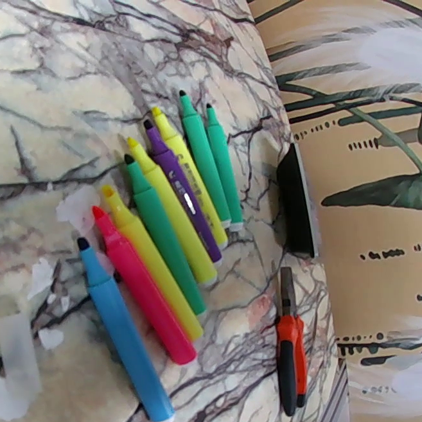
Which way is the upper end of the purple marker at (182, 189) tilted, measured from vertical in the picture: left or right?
left
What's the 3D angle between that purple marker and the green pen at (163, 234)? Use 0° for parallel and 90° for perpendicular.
5 degrees
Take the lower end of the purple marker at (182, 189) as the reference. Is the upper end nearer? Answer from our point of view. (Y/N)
Y
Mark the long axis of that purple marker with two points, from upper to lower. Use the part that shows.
(144, 119) and (219, 261)
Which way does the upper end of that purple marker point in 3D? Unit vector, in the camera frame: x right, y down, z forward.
[-0.42, -0.86, -0.28]
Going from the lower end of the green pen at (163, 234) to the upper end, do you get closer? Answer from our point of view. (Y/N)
Y
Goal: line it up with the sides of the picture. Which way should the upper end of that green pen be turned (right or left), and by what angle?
turn it right by 26 degrees
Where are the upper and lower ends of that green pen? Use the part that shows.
(125, 155) and (201, 314)
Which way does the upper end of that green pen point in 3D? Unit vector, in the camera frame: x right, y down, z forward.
[-0.39, -0.90, -0.20]
